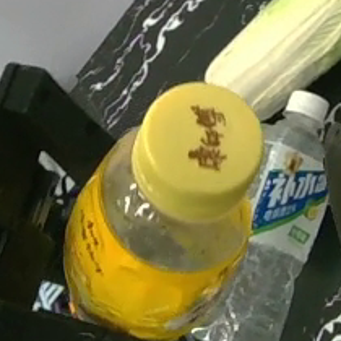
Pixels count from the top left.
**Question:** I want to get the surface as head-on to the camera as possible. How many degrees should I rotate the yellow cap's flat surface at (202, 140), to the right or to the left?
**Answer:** Turn it left by 7 degrees

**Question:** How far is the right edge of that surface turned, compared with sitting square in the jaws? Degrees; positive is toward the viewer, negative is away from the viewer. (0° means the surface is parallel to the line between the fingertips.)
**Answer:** -3

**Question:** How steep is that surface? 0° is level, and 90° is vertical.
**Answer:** 47 degrees

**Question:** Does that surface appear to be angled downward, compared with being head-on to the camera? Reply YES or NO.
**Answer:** NO

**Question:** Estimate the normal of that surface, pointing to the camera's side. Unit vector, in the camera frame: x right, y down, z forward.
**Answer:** x=0.07, y=-0.29, z=-0.96

